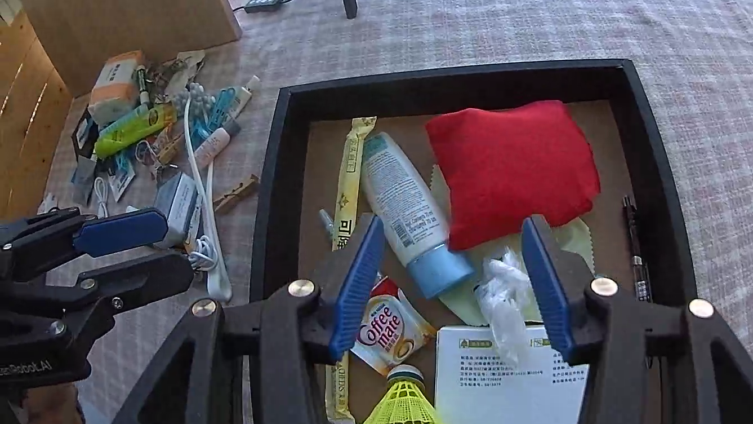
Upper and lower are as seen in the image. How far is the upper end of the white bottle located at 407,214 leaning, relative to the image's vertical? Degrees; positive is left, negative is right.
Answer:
26
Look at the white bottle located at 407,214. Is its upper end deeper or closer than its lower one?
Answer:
Deeper.
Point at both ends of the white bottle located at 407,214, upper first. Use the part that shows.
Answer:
371,136 and 446,290
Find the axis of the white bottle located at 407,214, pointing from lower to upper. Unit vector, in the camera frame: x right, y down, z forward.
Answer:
[-0.35, -0.83, 0.43]
